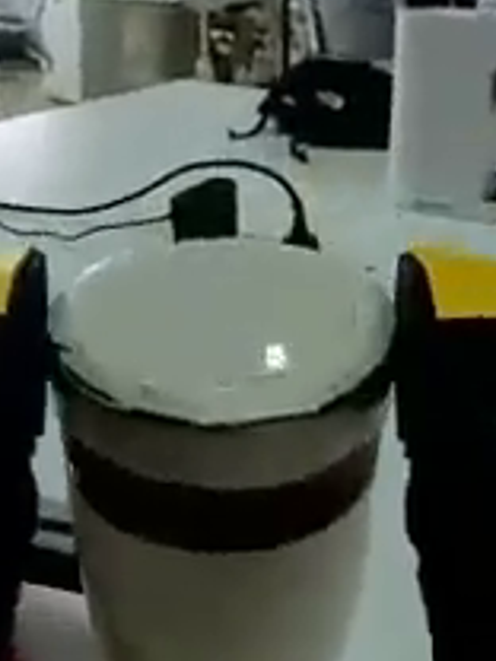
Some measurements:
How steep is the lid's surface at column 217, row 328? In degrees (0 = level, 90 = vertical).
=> 10°
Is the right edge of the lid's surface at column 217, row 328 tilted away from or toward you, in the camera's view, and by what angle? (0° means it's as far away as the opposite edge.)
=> Toward by 2°
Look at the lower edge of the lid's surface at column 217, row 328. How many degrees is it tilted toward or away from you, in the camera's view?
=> Toward by 47°
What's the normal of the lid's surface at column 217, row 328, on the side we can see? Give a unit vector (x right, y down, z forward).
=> [-0.01, -0.73, -0.69]
